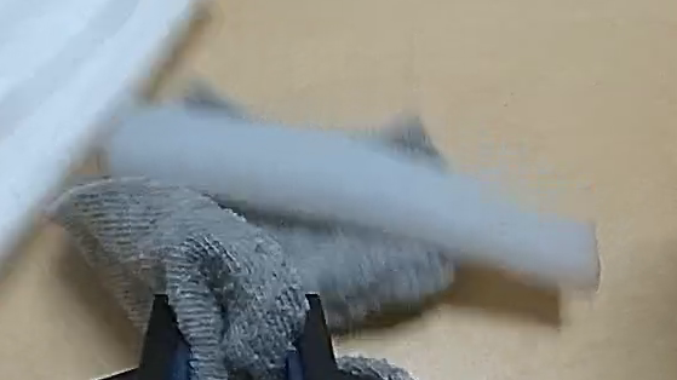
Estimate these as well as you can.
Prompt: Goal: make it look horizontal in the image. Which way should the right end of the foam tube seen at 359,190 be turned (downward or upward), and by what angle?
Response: turn it up by 15°

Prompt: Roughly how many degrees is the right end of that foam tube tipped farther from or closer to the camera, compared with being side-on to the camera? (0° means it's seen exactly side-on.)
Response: farther by 4°

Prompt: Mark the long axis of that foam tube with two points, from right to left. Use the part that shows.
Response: 605,256 and 112,121

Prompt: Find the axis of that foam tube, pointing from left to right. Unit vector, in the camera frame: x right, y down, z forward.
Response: (0.96, 0.27, 0.03)

